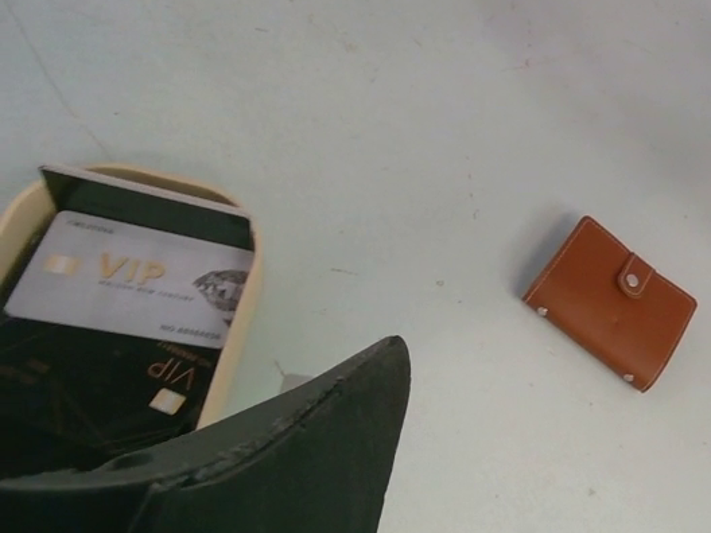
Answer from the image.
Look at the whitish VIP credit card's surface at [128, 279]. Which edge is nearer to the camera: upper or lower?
The lower edge.
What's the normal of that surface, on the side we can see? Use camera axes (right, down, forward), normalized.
[0.08, -0.41, -0.91]
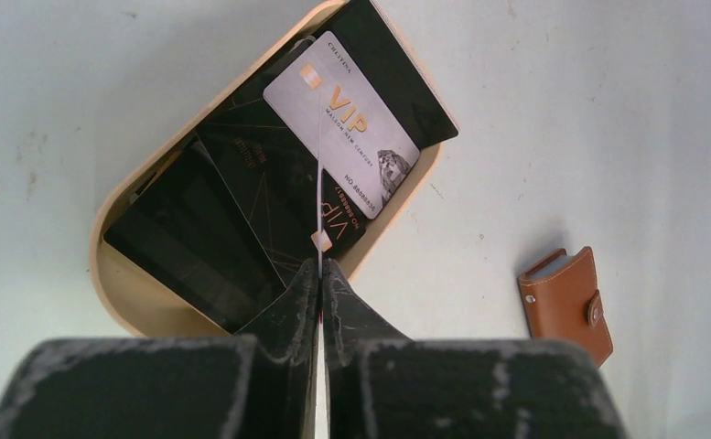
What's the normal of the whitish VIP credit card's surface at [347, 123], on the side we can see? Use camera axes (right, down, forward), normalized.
[0.56, -0.02, -0.83]
